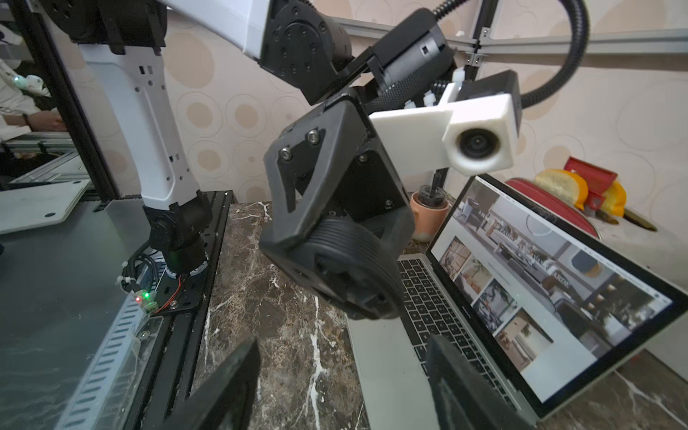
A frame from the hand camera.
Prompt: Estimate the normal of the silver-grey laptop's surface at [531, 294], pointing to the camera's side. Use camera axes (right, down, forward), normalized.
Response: [-0.92, -0.18, -0.35]

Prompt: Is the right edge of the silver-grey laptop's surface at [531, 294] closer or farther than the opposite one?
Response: closer

